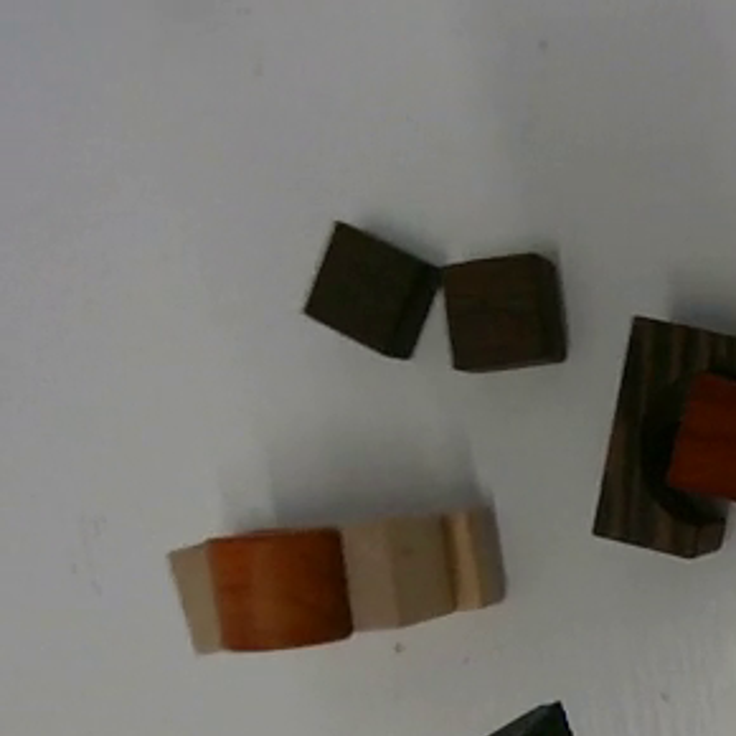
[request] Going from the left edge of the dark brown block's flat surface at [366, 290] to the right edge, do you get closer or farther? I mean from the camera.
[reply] Closer.
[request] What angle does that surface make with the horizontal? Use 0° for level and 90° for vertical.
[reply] 0°.
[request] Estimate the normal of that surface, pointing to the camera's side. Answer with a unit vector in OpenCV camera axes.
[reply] (-0.53, -0.07, -0.84)
